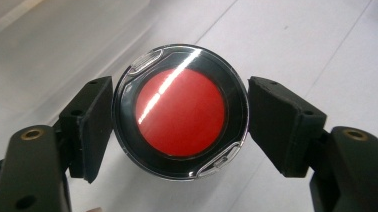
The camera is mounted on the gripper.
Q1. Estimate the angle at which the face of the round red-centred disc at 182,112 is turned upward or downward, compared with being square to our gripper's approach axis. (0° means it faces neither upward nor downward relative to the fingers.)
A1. 28 degrees up

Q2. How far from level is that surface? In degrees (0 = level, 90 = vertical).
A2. 8 degrees

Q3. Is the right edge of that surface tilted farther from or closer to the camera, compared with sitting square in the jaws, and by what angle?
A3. 0 degrees

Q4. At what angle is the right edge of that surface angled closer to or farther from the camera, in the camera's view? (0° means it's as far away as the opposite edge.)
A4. 5 degrees farther

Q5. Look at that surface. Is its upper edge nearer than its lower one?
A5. No

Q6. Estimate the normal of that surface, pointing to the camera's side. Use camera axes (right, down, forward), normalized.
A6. x=0.11, y=-0.20, z=-0.97

